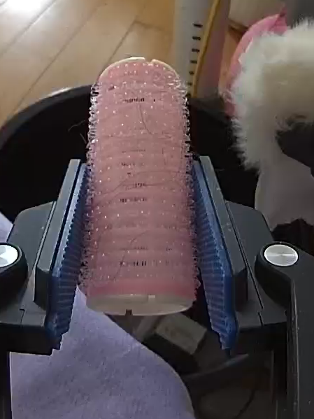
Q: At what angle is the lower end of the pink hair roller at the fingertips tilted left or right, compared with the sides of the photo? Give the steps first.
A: Ends: lower 147,315; upper 133,58
Result: Right by 3°.
